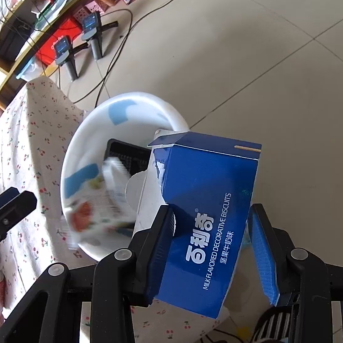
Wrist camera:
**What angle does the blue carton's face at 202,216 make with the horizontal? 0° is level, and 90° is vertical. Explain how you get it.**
Normal (right, down, forward): x=-0.34, y=-0.01, z=-0.94
Up: x=-0.44, y=-0.22, z=-0.87
Result: 14 deg

